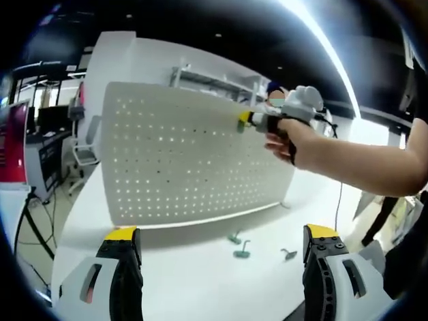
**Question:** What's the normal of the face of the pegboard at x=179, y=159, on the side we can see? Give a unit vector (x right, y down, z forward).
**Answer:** (0.45, 0.32, -0.84)

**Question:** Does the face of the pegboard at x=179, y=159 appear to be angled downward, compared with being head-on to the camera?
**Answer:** yes

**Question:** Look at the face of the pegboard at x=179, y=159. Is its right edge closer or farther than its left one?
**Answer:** farther

